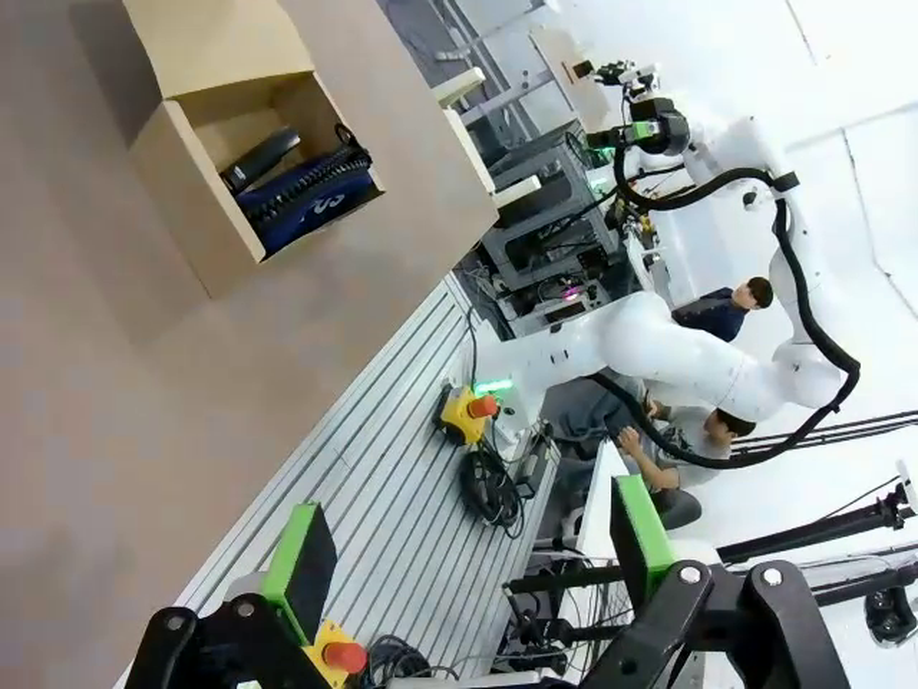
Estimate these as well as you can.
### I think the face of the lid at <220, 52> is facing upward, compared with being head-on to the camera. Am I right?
yes

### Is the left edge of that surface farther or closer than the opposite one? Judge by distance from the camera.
closer

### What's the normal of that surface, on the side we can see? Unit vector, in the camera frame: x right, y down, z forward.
(0.83, -0.22, -0.51)

